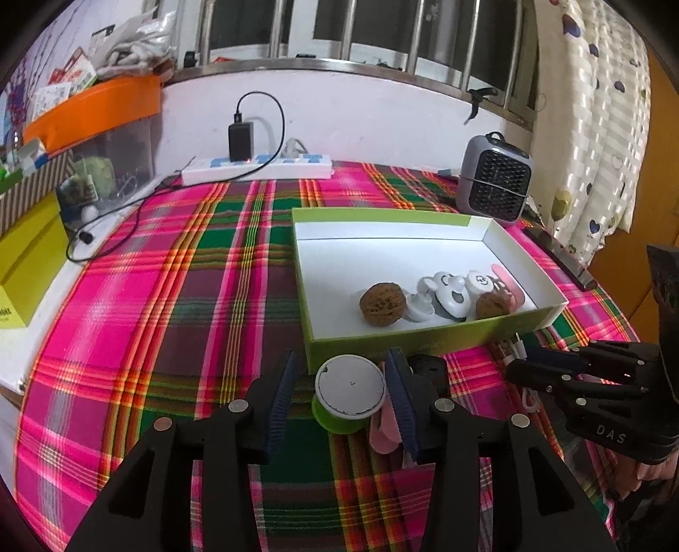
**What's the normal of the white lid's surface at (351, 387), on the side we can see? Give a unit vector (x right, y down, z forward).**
x=0.12, y=-0.74, z=-0.66

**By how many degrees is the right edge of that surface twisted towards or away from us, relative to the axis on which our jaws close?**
6° away

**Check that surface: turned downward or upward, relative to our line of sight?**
up

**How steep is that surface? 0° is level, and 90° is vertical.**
2°

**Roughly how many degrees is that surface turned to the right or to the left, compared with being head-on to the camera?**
10° right

